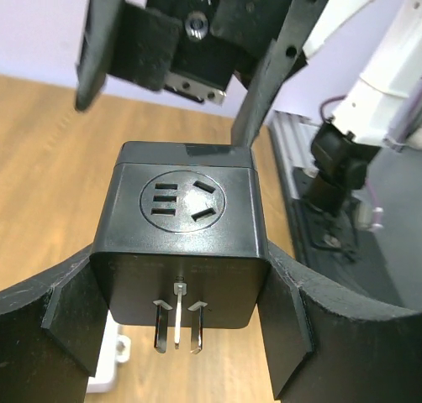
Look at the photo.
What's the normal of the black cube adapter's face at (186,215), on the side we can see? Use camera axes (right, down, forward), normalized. x=0.04, y=-0.66, z=-0.75
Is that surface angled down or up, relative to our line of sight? up
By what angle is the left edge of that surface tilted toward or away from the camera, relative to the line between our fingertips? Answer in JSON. {"direction": "toward", "degrees": 1}
